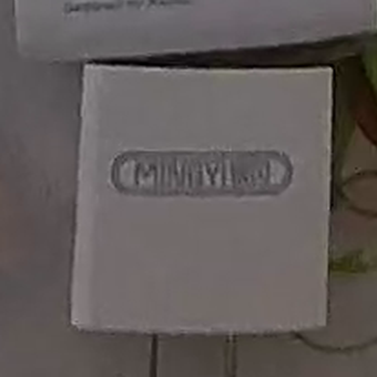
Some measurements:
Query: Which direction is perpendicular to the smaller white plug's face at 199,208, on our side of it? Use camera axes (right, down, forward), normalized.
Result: [0.08, 0.17, -0.98]
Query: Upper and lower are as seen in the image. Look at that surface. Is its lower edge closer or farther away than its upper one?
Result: farther away
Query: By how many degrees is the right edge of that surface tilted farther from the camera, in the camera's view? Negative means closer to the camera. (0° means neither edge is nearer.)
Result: 5
